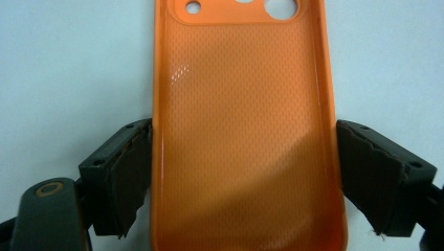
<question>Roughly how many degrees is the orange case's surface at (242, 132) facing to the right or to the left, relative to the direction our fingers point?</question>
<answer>To the left by 2°.</answer>
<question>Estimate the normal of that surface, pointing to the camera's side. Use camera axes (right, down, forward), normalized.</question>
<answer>x=-0.03, y=-0.15, z=-0.99</answer>
